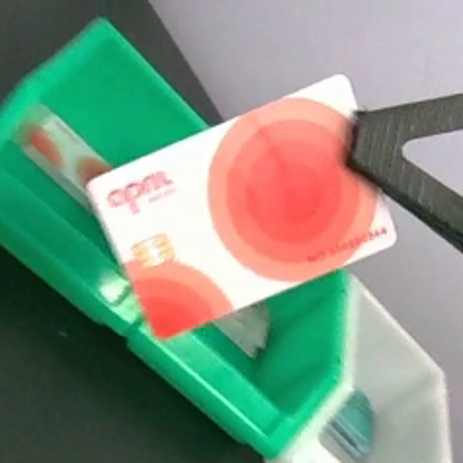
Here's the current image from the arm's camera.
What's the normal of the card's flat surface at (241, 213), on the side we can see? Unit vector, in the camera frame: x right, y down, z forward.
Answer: x=0.02, y=0.03, z=-1.00
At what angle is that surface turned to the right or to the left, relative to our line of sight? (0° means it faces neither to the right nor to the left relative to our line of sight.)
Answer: right by 2°
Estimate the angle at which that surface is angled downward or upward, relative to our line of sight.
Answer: down by 1°
